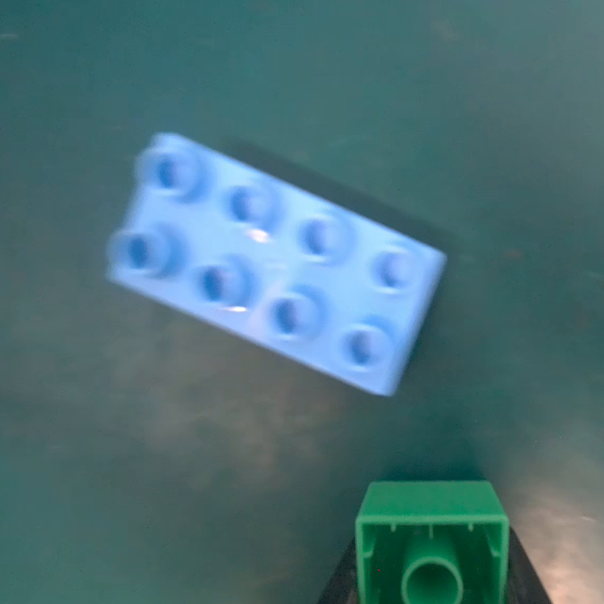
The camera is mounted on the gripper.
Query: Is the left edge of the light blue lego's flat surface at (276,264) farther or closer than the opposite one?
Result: farther
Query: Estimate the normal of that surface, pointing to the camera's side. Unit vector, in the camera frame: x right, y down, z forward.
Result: x=-0.31, y=-0.05, z=-0.95
